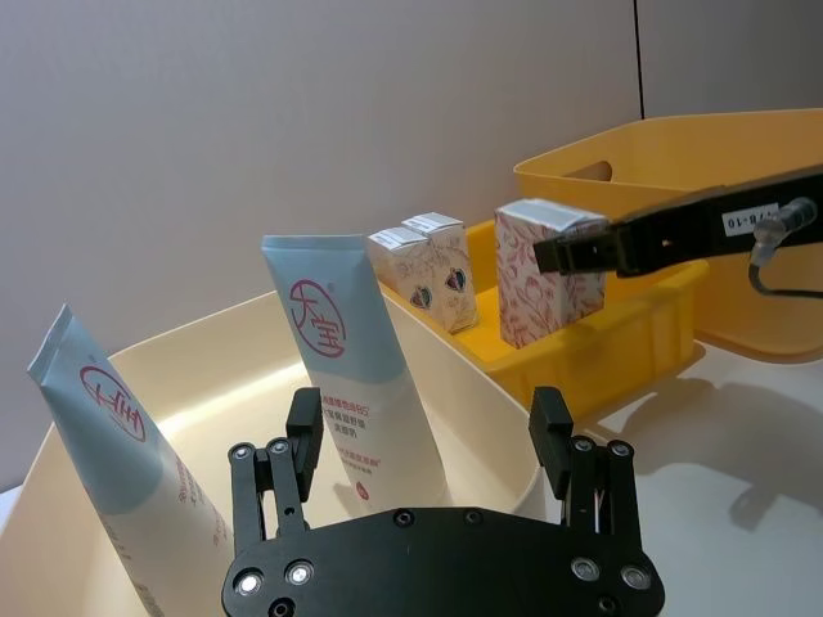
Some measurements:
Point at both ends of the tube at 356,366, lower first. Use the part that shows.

414,513 and 301,223

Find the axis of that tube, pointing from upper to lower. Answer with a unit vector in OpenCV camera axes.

x=0.31, y=0.91, z=0.28

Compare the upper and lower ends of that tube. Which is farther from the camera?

Lower.

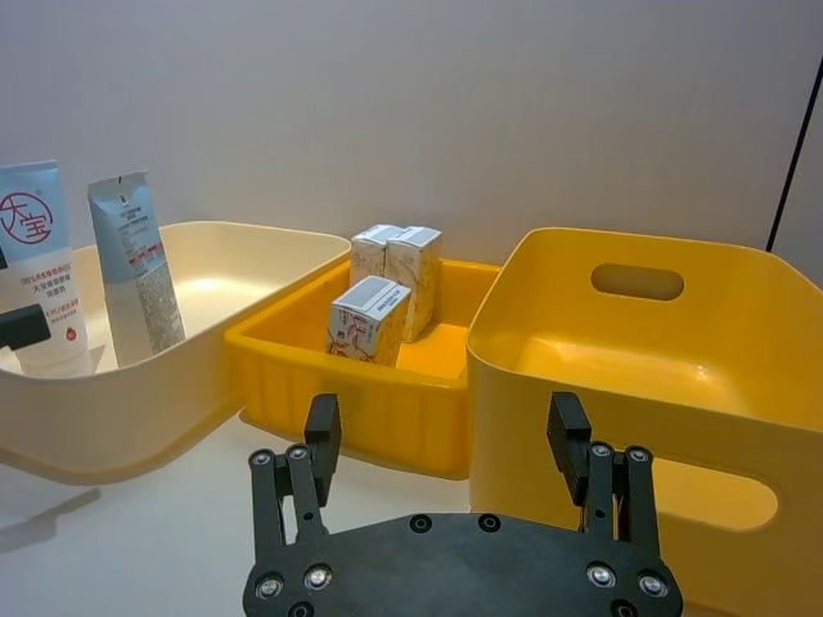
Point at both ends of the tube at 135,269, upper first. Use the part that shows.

114,173 and 155,360

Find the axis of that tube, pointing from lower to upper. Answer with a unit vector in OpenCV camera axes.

x=-0.10, y=-0.97, z=-0.22

